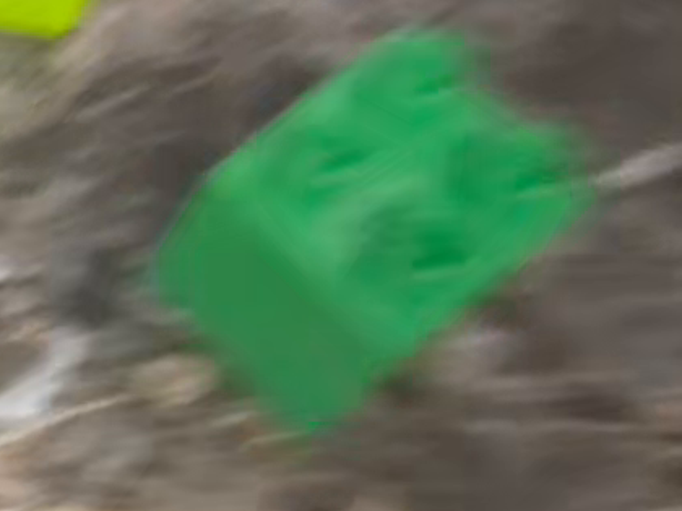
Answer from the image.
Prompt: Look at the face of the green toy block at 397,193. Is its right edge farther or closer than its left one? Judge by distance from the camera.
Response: farther

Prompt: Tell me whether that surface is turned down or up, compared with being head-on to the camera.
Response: up

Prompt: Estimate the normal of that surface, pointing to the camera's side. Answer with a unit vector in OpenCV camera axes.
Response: x=0.44, y=-0.53, z=-0.72

